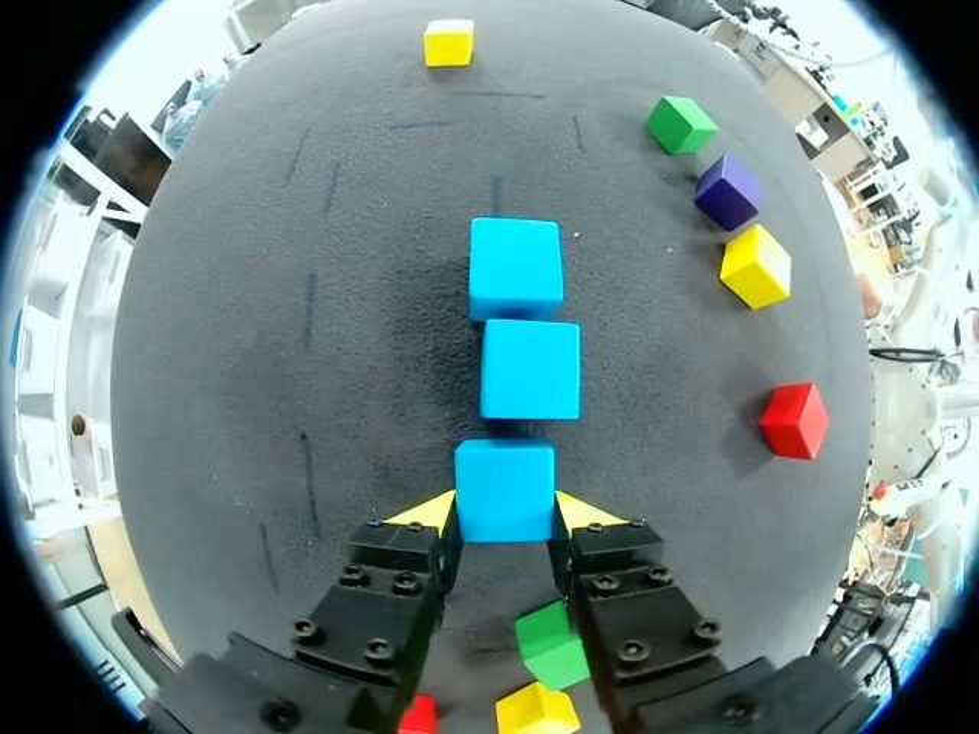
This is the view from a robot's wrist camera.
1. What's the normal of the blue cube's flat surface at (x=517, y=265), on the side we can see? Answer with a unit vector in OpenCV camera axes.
[0.05, -0.14, -0.99]
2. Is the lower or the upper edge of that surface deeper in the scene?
the upper edge
